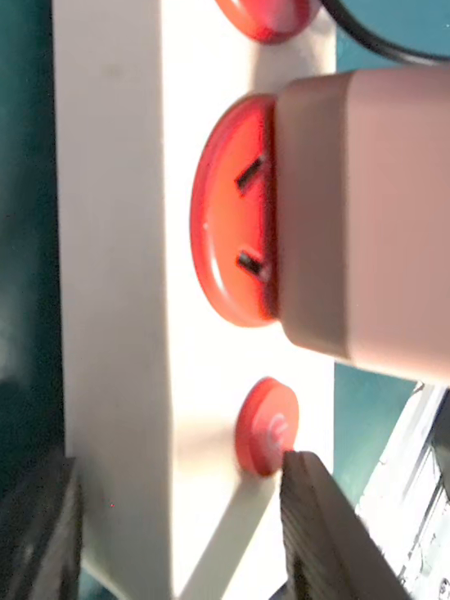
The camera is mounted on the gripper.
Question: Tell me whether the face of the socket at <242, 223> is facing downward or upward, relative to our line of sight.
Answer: Downward

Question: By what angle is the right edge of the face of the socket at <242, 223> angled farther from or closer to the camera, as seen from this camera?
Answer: Farther from the camera by 48°

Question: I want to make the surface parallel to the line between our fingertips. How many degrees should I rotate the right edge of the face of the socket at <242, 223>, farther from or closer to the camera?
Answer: Turn it closer to the camera by 42°

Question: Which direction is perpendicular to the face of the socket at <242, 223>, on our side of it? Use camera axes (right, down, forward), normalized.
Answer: (0.72, 0.22, -0.66)

